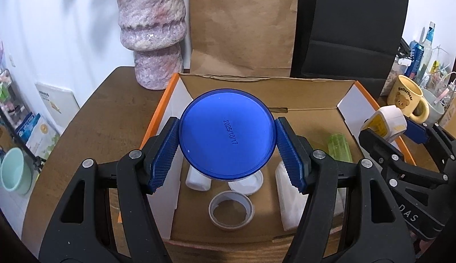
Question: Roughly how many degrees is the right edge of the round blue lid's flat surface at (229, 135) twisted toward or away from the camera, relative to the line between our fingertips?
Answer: 1 degree away

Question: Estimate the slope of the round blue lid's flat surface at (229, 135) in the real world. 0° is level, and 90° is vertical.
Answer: 24 degrees

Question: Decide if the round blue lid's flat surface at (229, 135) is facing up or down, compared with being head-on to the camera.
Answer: up

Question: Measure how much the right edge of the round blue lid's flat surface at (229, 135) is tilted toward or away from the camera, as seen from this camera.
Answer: 3 degrees away

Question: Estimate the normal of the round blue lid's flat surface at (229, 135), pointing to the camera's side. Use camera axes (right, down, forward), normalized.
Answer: (0.04, -0.27, -0.96)

